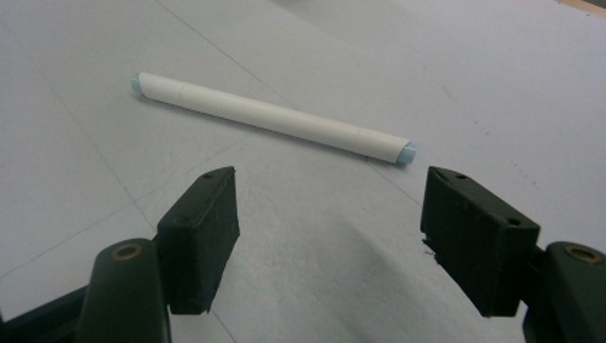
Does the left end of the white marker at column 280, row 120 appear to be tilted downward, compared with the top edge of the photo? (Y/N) N
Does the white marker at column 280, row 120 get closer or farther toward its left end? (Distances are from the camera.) farther
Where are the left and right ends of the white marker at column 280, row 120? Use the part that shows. column 133, row 81 and column 415, row 156
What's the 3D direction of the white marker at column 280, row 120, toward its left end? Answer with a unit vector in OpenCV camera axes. [-0.96, -0.27, 0.09]
